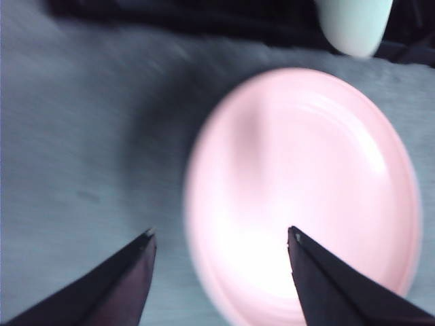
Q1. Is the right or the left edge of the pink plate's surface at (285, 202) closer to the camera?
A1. the left edge

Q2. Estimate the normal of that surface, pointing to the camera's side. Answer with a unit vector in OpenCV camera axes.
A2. (0.30, -0.10, -0.95)

